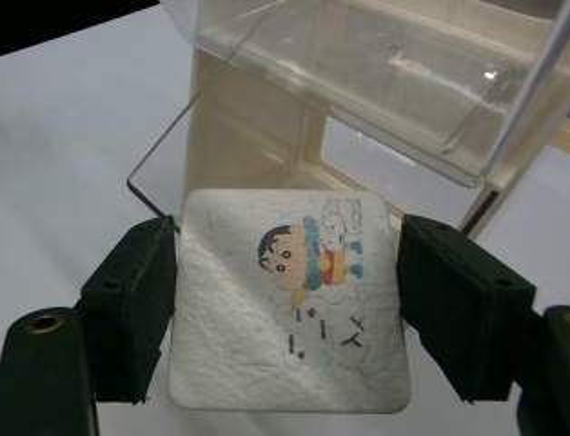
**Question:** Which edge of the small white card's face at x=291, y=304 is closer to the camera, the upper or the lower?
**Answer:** lower

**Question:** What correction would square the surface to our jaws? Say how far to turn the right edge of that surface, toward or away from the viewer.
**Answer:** turn it 2° away from the viewer

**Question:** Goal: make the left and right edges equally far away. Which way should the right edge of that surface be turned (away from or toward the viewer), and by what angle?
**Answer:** turn it 3° toward the viewer

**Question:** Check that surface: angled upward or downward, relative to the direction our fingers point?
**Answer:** up

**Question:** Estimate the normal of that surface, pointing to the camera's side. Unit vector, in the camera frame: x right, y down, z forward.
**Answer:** (0.04, -0.39, -0.92)

